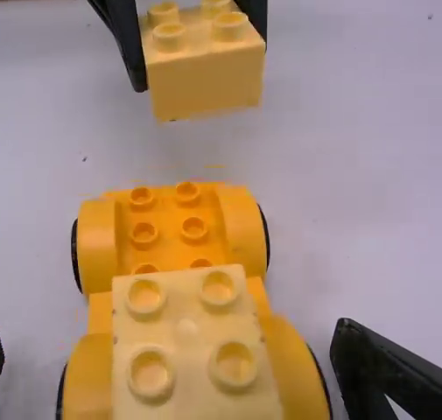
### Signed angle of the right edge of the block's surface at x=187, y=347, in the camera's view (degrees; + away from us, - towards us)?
2

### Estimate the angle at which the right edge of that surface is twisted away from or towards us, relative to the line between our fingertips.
1° towards

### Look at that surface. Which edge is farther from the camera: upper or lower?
upper

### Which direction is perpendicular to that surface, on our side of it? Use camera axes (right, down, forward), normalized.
x=0.09, y=-0.67, z=-0.74

